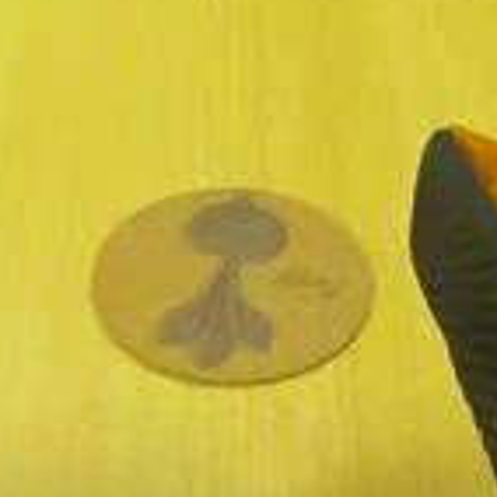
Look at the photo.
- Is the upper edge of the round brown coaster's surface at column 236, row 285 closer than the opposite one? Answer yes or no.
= No.
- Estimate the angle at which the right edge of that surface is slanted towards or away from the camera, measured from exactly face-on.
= Away from the camera by 3°.
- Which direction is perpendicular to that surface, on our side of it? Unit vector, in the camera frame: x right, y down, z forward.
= [0.05, -0.54, -0.84]
